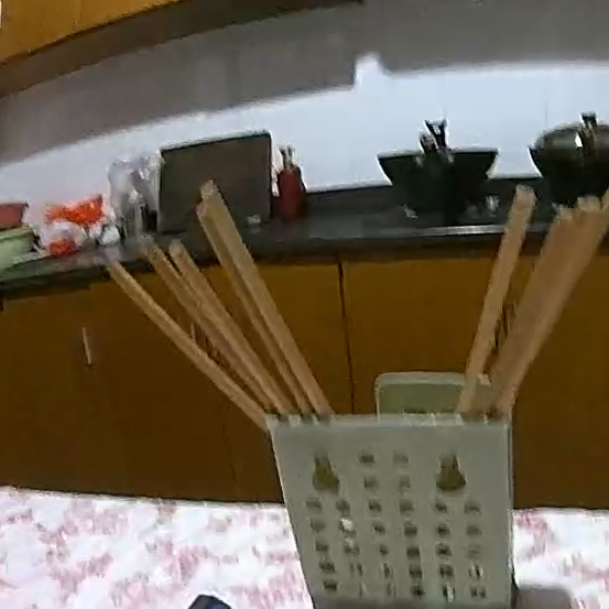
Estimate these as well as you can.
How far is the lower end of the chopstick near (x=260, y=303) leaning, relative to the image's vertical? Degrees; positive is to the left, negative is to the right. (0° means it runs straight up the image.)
-27
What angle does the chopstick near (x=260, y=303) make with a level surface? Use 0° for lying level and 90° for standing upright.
65°
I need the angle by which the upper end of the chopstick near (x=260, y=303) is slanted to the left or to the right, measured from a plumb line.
20° to the left
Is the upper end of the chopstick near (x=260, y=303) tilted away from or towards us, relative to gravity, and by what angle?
16° towards us
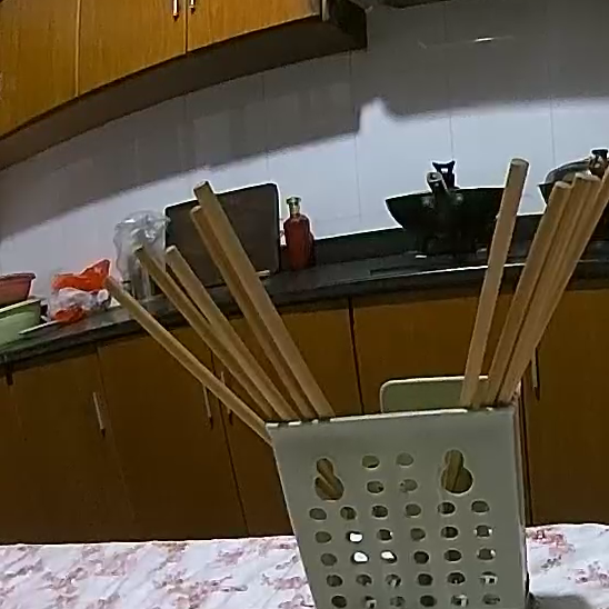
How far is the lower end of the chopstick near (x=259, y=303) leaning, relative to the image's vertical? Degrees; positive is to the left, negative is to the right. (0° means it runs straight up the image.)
-30
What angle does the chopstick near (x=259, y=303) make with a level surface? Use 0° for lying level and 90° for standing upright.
63°
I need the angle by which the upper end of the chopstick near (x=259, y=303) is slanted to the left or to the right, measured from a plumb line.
21° to the left
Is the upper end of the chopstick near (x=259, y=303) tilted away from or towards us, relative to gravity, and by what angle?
18° towards us
